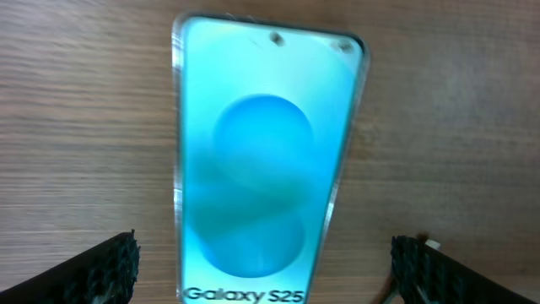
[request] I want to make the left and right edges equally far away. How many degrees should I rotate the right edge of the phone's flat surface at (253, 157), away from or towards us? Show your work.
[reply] Normal (right, down, forward): x=0.08, y=0.38, z=-0.92
Result: Turn it towards us by 1 deg.
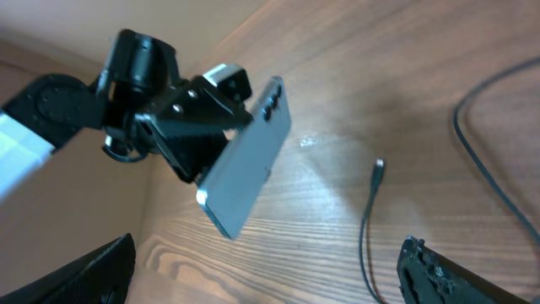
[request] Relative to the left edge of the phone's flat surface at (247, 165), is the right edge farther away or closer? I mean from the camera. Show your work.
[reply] Normal (right, down, forward): x=0.89, y=0.15, z=-0.42
Result: Farther away.
